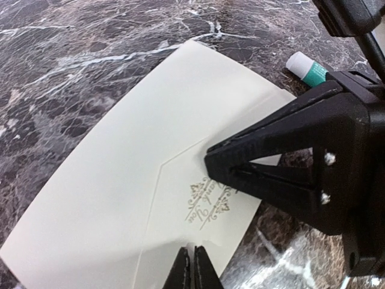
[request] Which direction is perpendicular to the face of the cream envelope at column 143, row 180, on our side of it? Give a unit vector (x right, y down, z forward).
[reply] [0.13, -0.45, -0.89]
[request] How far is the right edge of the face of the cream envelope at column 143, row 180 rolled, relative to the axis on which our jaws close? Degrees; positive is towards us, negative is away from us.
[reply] -8
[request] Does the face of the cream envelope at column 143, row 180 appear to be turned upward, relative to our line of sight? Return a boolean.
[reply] True
